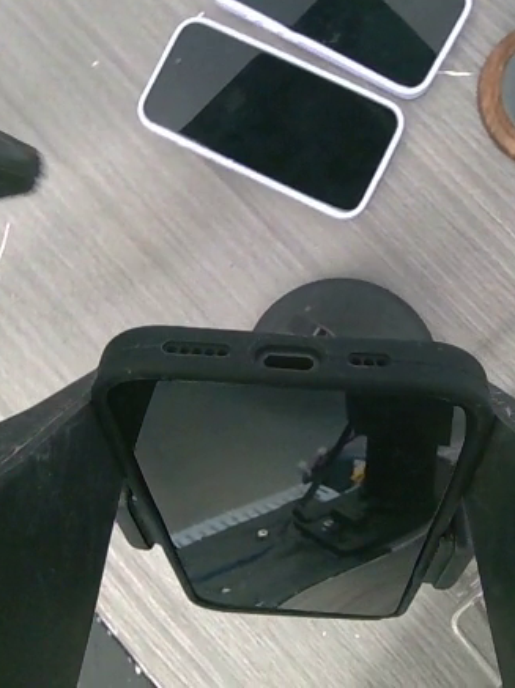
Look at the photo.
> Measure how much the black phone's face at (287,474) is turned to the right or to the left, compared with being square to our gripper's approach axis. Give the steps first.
Normal (right, down, forward): x=-0.10, y=0.71, z=-0.70
Fingers: x=0.05, y=-0.80, z=0.60
Result: 3° left
